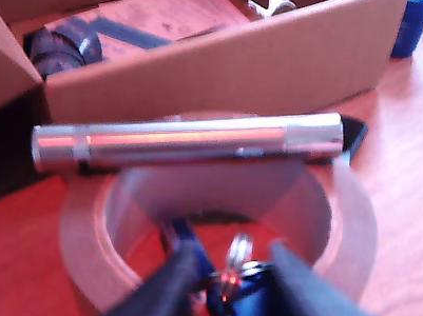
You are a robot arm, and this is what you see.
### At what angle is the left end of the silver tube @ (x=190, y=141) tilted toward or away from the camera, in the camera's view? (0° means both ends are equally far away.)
3 degrees toward the camera

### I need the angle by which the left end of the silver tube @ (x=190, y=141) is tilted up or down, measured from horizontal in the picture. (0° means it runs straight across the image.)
4 degrees down

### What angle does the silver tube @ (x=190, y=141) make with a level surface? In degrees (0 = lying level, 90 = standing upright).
1 degree

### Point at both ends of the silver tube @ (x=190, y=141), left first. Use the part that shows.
(x=31, y=151) and (x=342, y=131)

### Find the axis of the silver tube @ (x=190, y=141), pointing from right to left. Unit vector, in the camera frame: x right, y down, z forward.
[-0.99, 0.07, -0.09]

